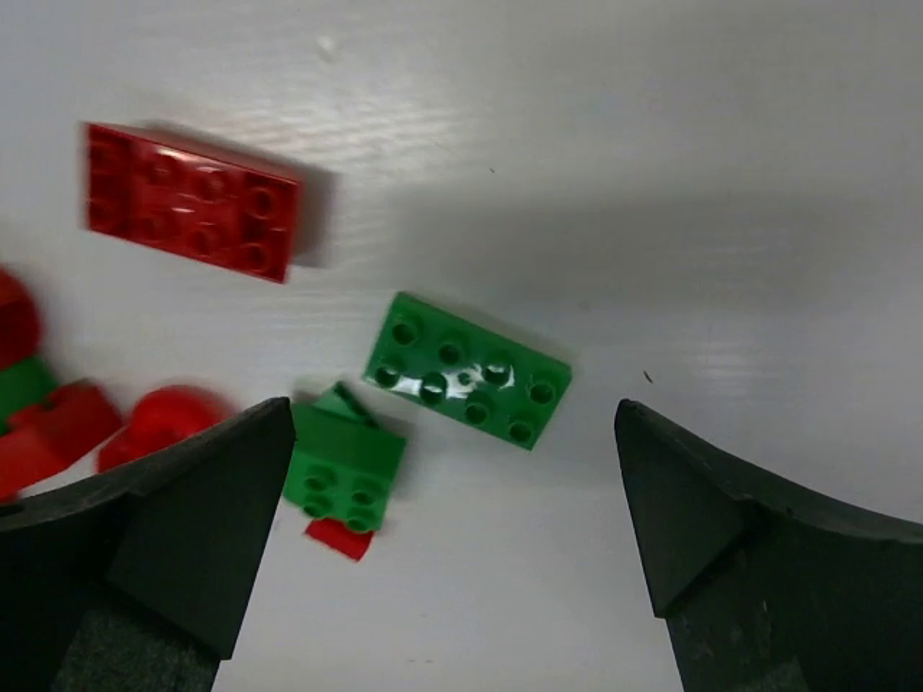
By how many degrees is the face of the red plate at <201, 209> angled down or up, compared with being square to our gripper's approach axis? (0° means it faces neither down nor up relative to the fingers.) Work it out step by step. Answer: Normal (right, down, forward): x=-0.11, y=0.39, z=-0.91
Fingers: x=0.02, y=-0.77, z=0.64
Result: Up by 27°
